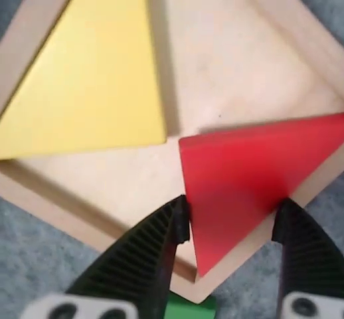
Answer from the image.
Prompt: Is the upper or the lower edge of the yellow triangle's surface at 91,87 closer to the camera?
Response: upper

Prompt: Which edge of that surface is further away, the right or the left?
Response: left

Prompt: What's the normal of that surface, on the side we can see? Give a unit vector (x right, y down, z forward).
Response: [-0.11, 0.42, -0.90]

